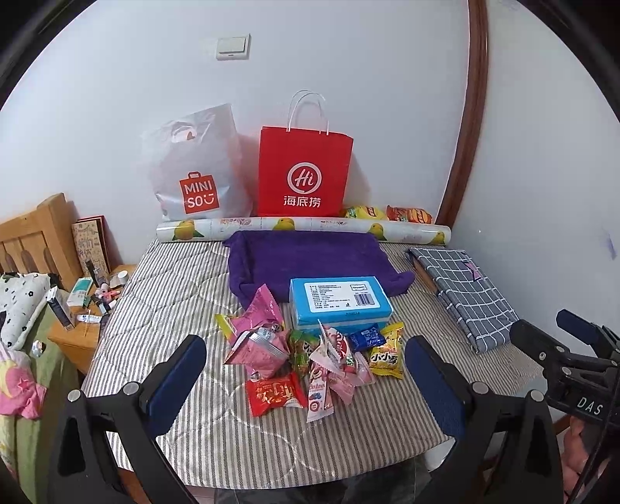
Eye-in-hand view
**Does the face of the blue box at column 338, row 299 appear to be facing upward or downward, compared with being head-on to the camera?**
up

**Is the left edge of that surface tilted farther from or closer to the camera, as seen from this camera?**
closer

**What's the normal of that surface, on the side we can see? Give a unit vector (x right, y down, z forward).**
[0.12, -0.82, -0.56]

